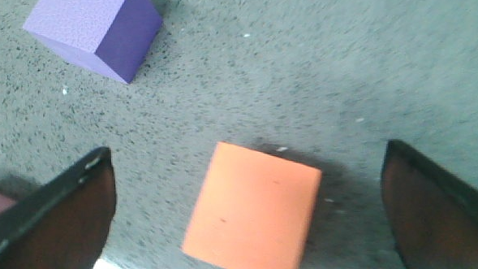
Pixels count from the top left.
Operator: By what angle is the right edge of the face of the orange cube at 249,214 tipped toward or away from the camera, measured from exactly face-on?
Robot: Toward the camera by 6 degrees.
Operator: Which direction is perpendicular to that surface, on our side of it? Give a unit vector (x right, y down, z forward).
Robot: x=-0.13, y=-0.22, z=-0.97
